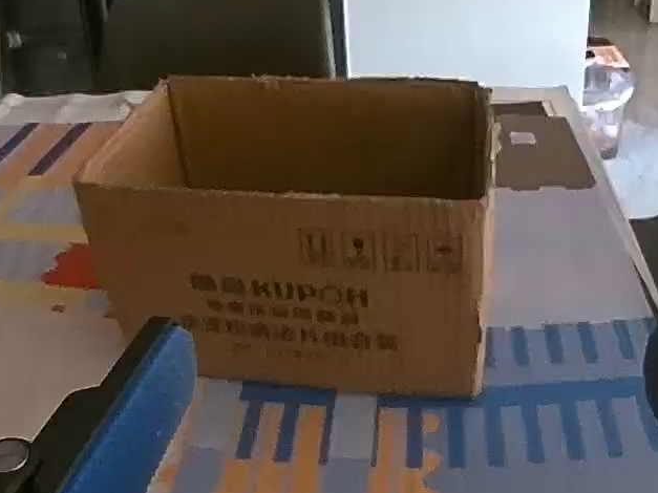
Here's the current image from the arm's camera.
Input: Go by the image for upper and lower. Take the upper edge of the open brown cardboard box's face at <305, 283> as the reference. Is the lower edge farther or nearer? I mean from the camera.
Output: Farther
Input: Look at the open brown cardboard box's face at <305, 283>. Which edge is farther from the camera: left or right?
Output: The left edge
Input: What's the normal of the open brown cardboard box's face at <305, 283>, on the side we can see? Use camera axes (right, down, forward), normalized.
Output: (-0.21, 0.62, -0.76)
